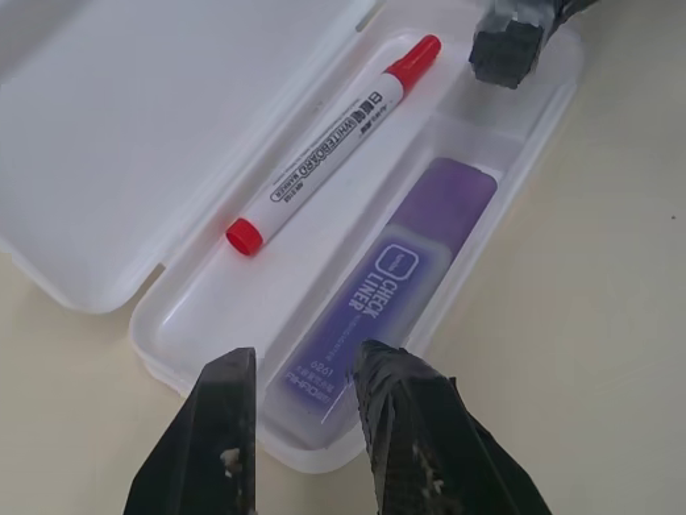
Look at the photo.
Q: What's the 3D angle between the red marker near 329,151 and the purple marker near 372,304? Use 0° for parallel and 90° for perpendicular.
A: 5°.
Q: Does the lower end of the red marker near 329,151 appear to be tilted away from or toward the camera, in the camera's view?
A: Toward.
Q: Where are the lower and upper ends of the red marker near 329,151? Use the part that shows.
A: 235,247 and 438,39
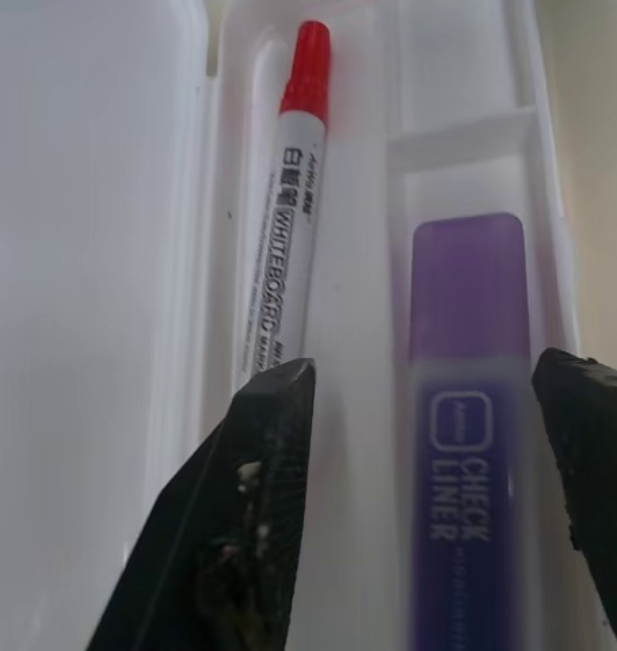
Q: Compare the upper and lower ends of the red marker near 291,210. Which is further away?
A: Upper.
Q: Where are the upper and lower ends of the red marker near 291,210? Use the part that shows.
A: 315,21 and 269,380
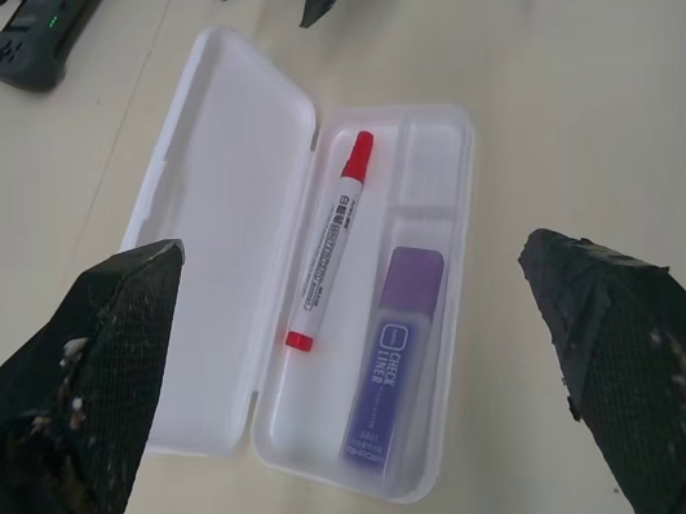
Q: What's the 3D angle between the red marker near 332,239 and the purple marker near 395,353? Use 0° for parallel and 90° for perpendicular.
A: 4°.
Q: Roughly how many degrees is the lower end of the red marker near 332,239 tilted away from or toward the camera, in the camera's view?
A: 11° toward.
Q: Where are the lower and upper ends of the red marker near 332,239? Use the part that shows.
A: 296,348 and 367,132
